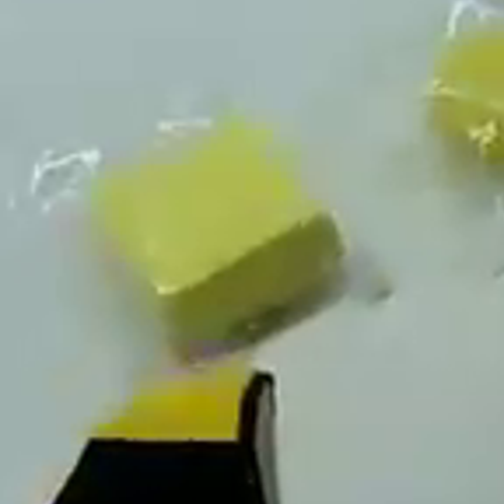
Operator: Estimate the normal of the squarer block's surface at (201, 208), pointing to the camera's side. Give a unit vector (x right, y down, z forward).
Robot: x=-0.11, y=-0.59, z=-0.80
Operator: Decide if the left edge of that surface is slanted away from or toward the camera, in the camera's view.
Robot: Away from the camera.
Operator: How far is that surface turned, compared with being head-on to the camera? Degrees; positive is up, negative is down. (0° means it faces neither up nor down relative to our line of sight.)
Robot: 40
